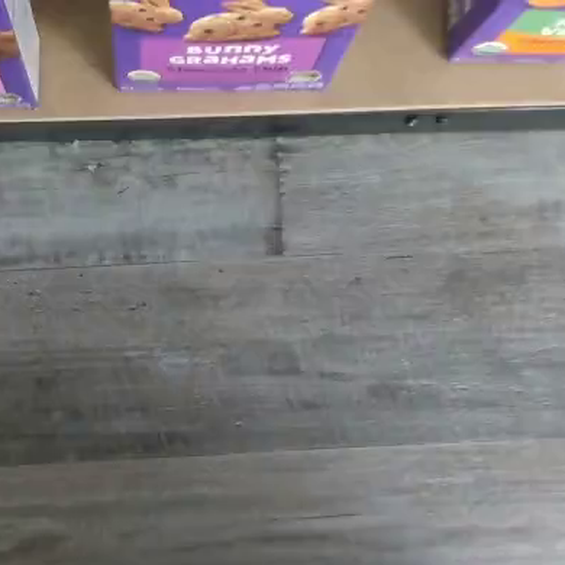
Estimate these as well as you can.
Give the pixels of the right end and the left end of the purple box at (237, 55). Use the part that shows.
(367, 52) and (111, 57)
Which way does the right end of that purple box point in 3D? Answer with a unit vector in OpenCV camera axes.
[0.99, -0.01, 0.14]
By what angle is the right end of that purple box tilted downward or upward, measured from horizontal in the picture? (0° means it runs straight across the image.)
Up by 1°
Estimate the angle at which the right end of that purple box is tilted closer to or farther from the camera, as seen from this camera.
Farther by 5°
